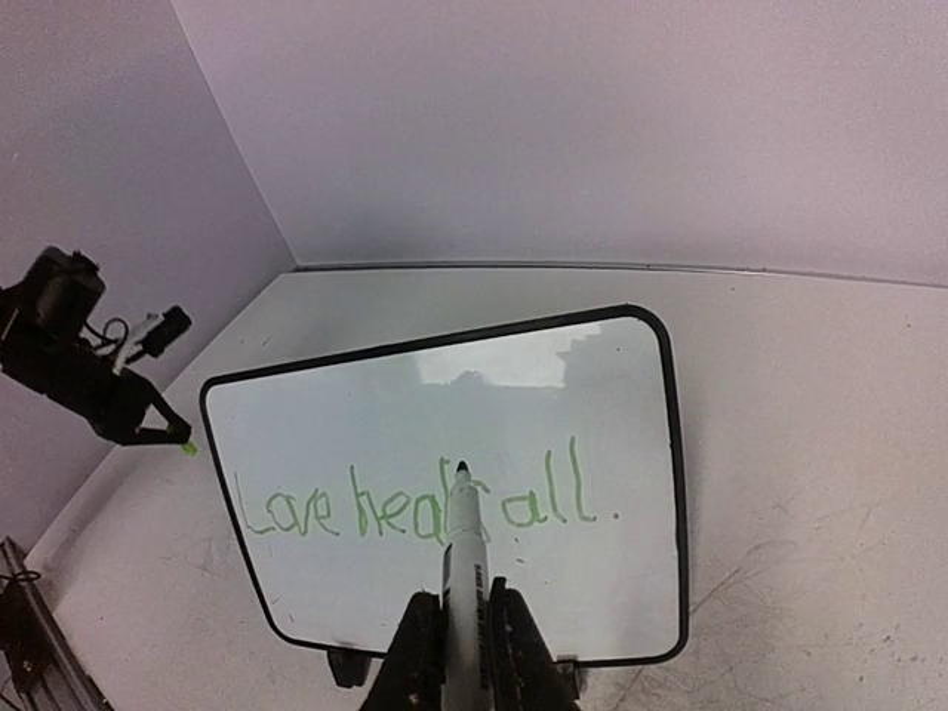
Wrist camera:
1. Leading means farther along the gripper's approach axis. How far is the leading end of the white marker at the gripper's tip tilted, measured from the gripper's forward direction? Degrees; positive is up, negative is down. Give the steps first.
Ends: upper [464, 462]; lower [466, 710]
Axis, lower to upper (right, down, forward): x=-0.02, y=-0.20, z=0.98
Fingers: x=-0.02, y=-0.44, z=0.90
Result: -15
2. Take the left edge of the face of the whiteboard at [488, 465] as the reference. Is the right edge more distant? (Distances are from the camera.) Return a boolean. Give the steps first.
Normal (right, down, forward): x=-0.26, y=0.13, z=-0.96
Result: False
